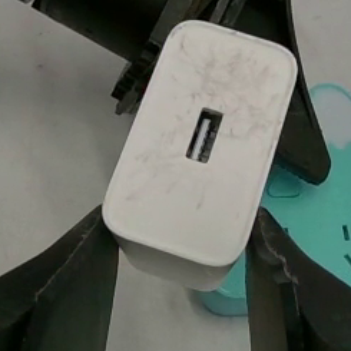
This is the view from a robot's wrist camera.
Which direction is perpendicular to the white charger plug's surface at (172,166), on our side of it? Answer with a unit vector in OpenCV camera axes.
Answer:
x=-0.02, y=-0.26, z=-0.97
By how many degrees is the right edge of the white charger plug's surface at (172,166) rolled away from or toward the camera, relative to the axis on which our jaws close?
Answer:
Away by 1 deg
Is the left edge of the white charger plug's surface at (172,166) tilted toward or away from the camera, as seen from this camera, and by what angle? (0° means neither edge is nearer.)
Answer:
Away by 2 deg
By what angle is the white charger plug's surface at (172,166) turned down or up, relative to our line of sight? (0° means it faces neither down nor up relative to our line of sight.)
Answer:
Up by 16 deg
